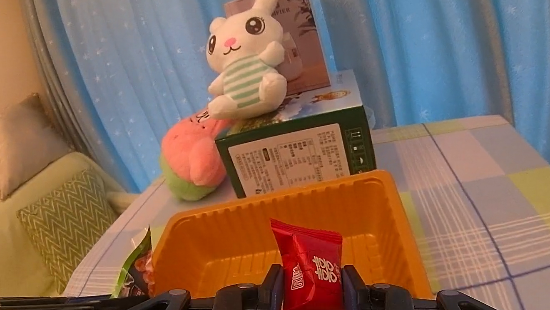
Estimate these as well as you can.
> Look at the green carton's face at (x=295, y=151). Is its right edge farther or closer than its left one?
closer
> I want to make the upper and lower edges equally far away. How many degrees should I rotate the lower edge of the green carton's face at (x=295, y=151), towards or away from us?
turn it 22° towards us
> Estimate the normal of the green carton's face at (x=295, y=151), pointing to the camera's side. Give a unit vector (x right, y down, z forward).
x=-0.20, y=0.39, z=-0.90
